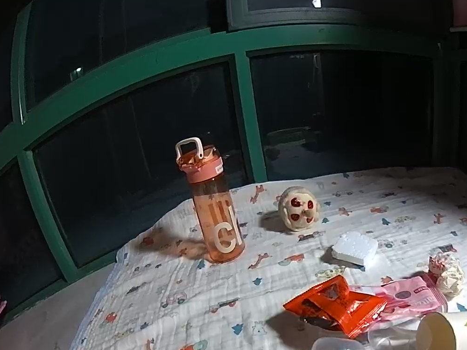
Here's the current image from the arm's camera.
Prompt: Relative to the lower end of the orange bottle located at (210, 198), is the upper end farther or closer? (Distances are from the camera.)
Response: Closer.

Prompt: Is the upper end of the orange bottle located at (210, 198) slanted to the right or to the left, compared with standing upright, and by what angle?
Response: 0°.

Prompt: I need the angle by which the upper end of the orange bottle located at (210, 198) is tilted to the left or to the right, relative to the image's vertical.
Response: 16° left.

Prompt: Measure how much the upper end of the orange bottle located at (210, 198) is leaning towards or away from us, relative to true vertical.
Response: 1° away.

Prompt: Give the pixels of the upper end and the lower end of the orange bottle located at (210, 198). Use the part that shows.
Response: (194, 135) and (229, 260)

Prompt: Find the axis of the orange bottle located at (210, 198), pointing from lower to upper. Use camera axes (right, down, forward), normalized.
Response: [-0.25, -0.95, -0.20]

